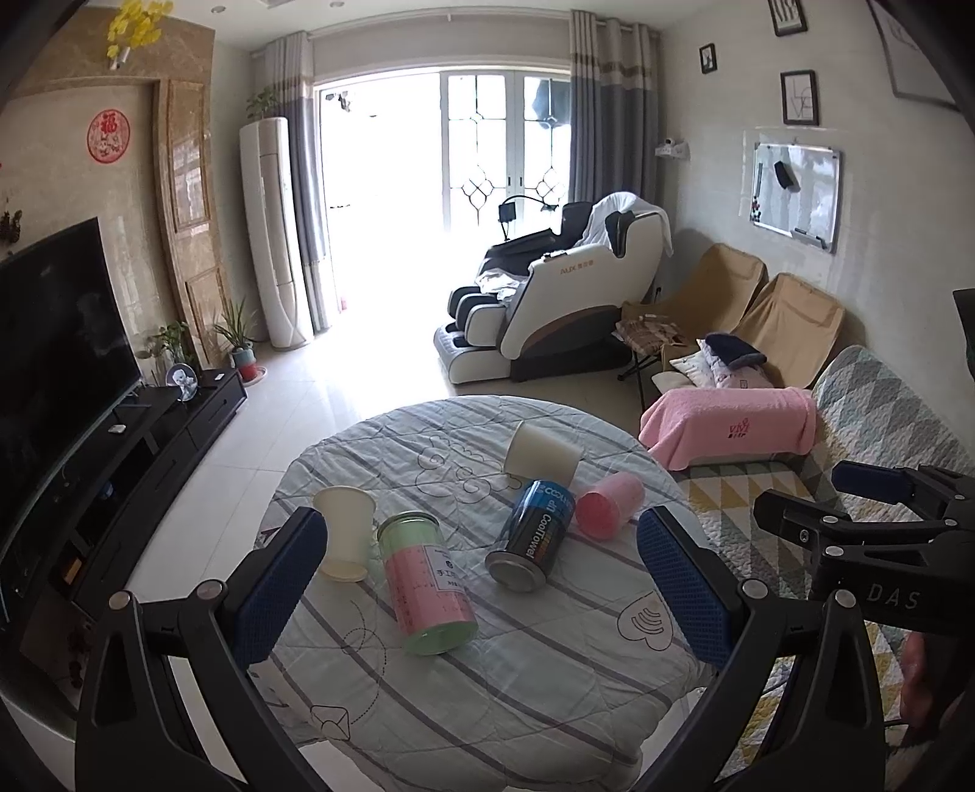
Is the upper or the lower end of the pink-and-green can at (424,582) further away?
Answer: The upper end.
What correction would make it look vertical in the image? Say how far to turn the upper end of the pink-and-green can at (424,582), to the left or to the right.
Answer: Turn it to the right by 18°.
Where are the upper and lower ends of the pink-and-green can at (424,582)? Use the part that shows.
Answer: (403,512) and (448,651)
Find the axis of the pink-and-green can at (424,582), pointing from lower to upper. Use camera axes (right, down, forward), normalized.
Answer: (-0.36, -0.53, 0.77)
